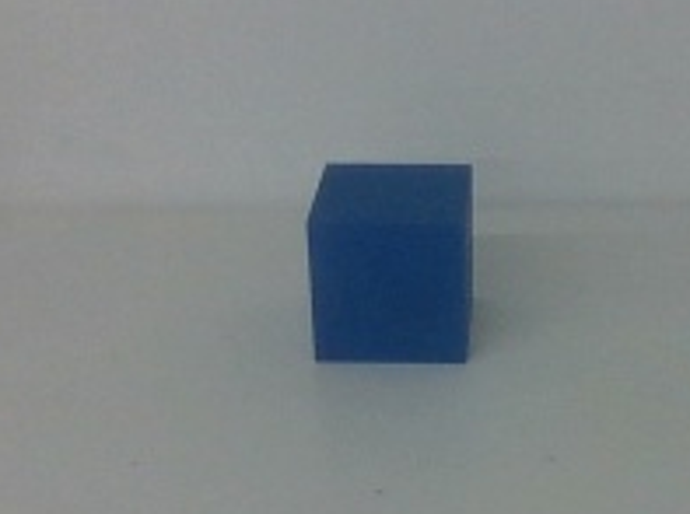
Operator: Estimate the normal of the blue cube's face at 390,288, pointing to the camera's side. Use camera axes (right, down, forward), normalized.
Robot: [-0.13, 0.52, -0.85]
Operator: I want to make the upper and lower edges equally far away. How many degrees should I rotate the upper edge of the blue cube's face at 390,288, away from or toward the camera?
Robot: turn it away from the camera by 32°
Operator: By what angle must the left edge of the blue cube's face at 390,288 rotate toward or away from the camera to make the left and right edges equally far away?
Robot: turn it toward the camera by 7°
